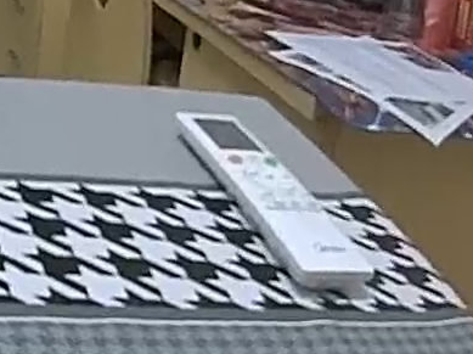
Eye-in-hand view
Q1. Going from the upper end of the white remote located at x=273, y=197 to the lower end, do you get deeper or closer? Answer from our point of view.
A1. closer

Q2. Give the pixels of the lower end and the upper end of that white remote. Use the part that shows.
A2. x=353, y=295 and x=187, y=104

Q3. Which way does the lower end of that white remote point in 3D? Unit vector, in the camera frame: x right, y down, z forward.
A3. [0.42, 0.46, -0.78]

